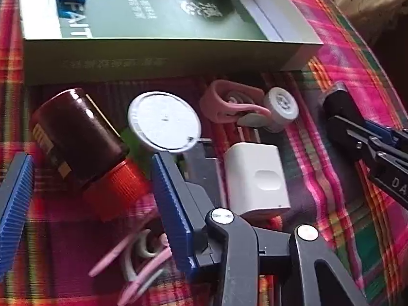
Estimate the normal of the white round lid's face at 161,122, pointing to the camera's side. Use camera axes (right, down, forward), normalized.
[0.46, -0.43, -0.78]
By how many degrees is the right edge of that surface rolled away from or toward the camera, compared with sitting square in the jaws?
Away by 9 degrees.
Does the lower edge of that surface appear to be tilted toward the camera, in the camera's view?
Yes.
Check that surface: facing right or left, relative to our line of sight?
Right.
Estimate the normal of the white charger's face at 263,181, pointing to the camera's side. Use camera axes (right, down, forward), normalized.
[0.45, -0.45, -0.77]
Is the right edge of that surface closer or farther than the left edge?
Farther.
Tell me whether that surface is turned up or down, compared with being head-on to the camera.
Up.
